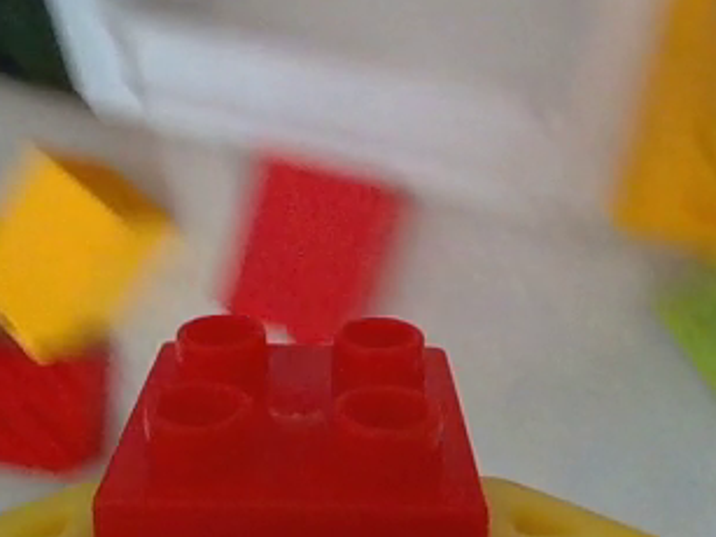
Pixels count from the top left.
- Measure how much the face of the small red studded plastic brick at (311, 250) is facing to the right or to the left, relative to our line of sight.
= 16° left
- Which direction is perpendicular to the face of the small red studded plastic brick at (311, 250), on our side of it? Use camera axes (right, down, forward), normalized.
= [-0.22, 0.04, -0.97]
